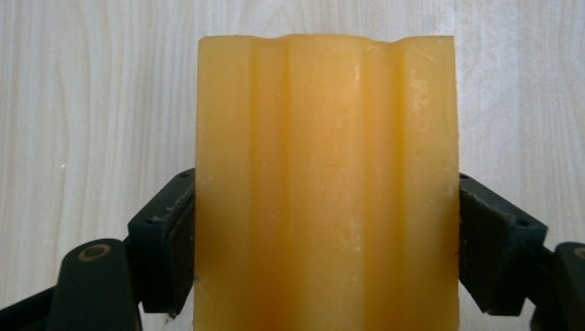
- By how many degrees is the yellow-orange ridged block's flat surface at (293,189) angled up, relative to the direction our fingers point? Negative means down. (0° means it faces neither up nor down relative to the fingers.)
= 19
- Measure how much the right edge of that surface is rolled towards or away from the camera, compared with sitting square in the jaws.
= towards by 6 degrees
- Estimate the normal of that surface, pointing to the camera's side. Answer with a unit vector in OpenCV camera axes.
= x=-0.11, y=-0.03, z=-0.99
